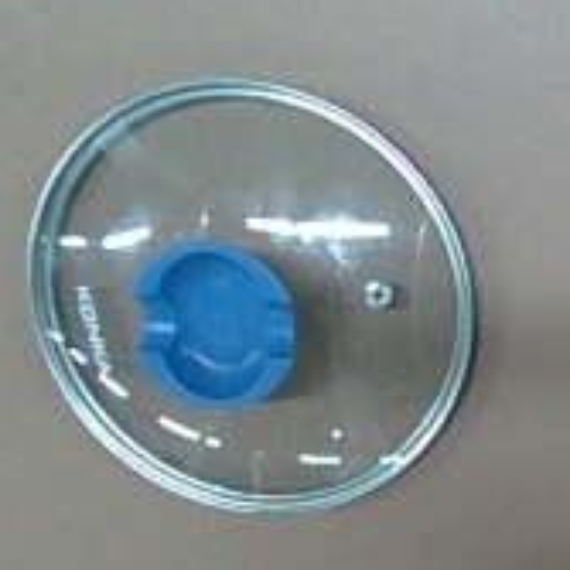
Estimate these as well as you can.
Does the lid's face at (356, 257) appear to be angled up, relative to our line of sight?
no
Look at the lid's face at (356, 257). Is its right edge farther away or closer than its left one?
closer
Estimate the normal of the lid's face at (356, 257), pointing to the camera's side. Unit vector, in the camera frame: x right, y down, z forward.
[-0.30, 0.17, -0.94]
